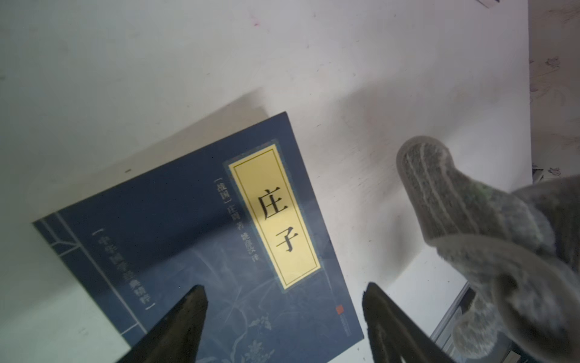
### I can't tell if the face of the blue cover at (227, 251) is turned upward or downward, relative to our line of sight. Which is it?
Downward

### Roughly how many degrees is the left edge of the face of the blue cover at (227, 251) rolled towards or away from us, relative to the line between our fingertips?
Towards us by 21 deg

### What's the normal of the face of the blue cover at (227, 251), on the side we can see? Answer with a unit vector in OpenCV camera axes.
(0.37, 0.18, -0.91)

